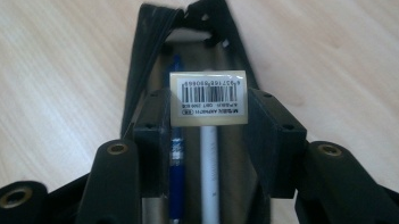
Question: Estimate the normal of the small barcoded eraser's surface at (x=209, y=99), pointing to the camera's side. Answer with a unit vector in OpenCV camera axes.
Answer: x=0.10, y=0.04, z=-0.99

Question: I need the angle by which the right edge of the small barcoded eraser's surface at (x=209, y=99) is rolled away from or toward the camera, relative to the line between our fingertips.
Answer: 2° away from the camera.

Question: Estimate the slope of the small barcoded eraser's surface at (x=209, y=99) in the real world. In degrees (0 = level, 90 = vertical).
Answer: 15°.

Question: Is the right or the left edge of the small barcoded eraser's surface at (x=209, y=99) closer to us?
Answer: The left edge.

